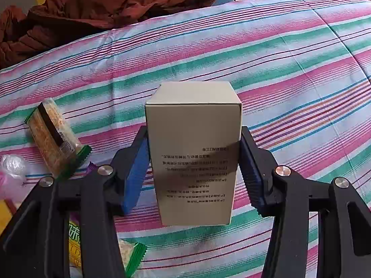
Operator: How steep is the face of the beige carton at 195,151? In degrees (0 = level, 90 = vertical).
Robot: 44°.
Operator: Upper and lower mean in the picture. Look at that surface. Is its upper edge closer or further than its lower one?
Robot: Closer.
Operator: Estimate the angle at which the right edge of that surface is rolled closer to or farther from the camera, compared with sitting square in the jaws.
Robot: 0°.
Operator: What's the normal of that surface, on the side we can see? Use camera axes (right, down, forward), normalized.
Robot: x=-0.03, y=0.42, z=-0.91
